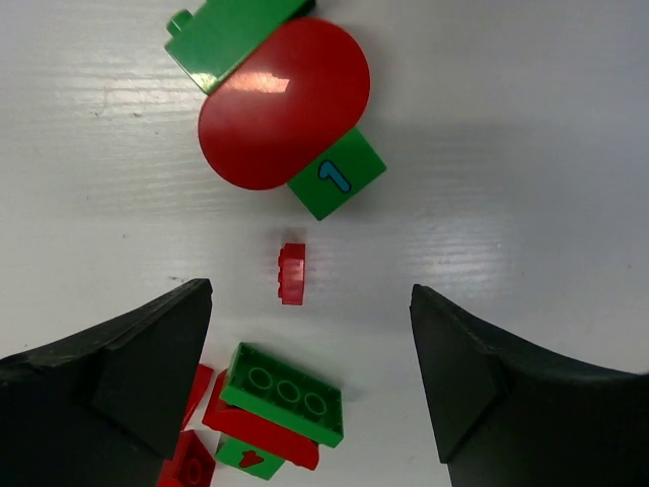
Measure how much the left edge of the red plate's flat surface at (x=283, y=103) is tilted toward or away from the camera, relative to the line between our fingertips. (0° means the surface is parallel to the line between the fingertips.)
0 degrees
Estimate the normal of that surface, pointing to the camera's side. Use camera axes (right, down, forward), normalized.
x=-0.01, y=0.40, z=-0.92
